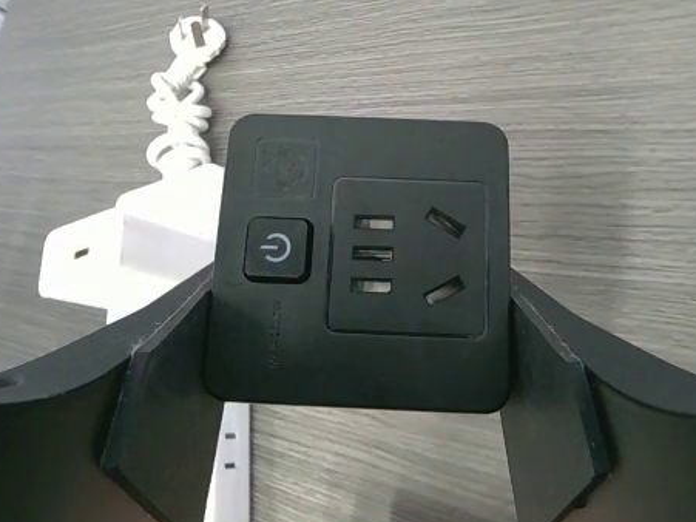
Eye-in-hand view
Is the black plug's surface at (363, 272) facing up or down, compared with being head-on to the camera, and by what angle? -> 9 degrees up
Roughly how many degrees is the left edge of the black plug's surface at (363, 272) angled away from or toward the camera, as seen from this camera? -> 1 degree away from the camera
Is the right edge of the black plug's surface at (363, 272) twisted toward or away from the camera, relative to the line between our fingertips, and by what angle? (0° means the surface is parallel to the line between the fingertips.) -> 1 degree toward the camera
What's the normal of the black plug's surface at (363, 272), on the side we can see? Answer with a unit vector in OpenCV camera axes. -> (-0.05, -0.17, -0.98)
